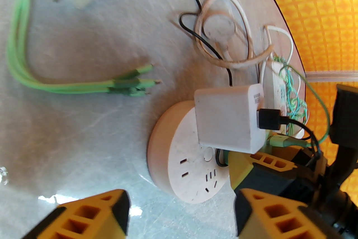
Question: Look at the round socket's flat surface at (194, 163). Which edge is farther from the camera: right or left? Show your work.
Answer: Normal (right, down, forward): x=0.65, y=0.08, z=-0.76
Result: The right edge

